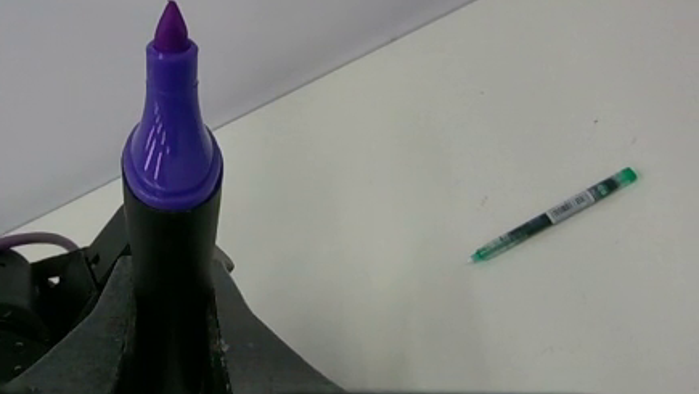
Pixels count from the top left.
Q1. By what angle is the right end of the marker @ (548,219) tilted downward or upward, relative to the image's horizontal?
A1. 28 deg up.

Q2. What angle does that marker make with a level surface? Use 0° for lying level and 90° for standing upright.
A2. 0 deg.

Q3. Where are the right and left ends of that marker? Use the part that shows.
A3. (635,172) and (470,260)

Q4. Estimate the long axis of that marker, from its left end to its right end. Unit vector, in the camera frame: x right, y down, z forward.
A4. (0.84, -0.53, -0.10)

